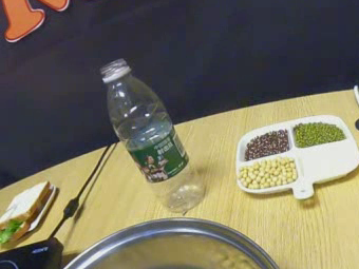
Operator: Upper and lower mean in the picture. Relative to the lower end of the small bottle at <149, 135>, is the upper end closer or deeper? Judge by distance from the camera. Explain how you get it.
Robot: Ends: upper <111, 62>; lower <192, 208>
Axis, lower to upper (right, down, forward): (-0.42, -0.87, -0.27)
Result: closer
